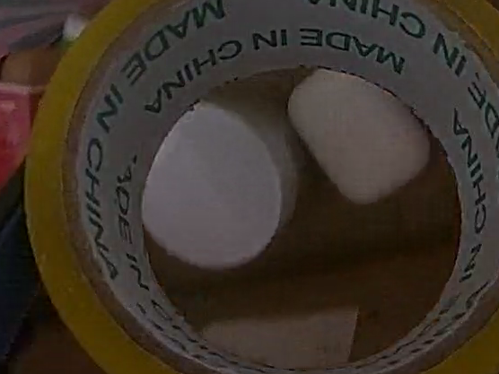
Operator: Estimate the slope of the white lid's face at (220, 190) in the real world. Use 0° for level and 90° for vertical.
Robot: 2 deg
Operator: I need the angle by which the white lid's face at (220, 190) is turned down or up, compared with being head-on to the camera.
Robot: 17 deg down
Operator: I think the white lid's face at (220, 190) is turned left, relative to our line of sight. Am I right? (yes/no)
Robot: yes
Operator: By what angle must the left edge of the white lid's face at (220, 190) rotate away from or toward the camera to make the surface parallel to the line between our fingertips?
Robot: turn it 17 deg toward the camera
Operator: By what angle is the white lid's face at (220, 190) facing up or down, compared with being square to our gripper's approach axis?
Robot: 20 deg up
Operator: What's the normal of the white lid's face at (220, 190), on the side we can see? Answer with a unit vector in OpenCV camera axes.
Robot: x=-0.37, y=0.27, z=-0.89
